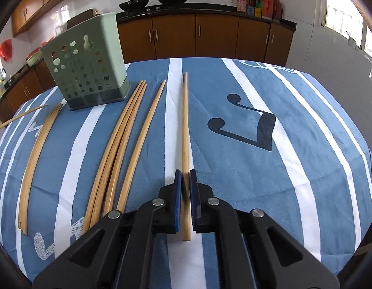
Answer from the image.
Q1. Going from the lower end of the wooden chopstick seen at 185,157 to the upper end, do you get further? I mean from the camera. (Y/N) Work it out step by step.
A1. Ends: upper 185,72; lower 185,241
Axis, lower to upper (right, down, forward): (0.00, -0.81, 0.58)
Result: Y

